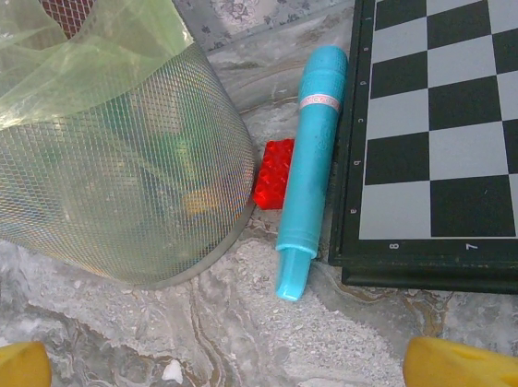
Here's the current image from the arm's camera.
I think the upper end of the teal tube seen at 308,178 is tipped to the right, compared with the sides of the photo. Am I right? Yes
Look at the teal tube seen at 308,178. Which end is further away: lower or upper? Upper
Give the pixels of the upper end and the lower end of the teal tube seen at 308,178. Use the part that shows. 330,46 and 288,299
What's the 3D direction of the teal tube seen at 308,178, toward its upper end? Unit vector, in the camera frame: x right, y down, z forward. (0.19, -0.90, 0.40)
